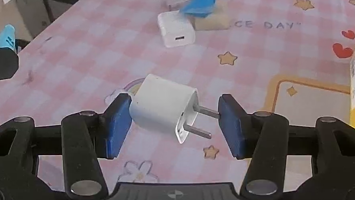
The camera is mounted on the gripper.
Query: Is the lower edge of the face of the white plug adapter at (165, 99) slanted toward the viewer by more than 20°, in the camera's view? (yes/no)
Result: yes
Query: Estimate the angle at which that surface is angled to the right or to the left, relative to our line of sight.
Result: left by 8°
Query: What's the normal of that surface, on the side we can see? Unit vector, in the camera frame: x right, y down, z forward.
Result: [-0.09, -0.47, -0.88]
